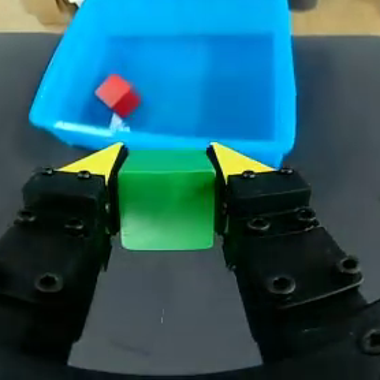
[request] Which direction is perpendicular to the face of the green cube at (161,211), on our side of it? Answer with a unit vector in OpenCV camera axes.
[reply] x=0.04, y=0.35, z=-0.94
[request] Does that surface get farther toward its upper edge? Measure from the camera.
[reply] no
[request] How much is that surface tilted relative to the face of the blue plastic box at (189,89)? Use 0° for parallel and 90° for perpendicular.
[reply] 33 deg
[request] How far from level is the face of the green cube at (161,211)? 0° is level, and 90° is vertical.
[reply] 34 deg
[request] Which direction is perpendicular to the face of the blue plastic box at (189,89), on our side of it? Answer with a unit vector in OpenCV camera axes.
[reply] x=-0.21, y=-0.16, z=-0.96
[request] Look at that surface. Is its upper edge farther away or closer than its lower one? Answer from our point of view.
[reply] farther away
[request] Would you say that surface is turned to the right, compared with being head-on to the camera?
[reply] no
